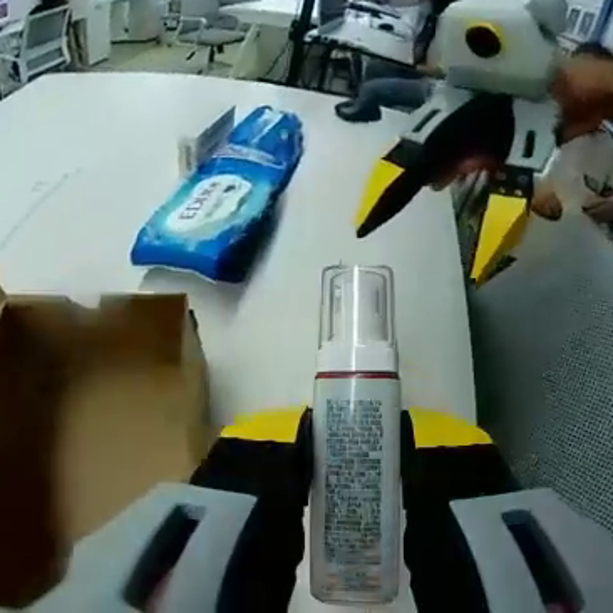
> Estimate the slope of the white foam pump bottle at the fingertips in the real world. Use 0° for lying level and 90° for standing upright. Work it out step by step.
Ends: upper (360, 265); lower (347, 604)
Axis, lower to upper (right, down, forward): [0.10, -0.92, 0.39]
Up: [0.10, -0.58, -0.81]
Result: 13 degrees
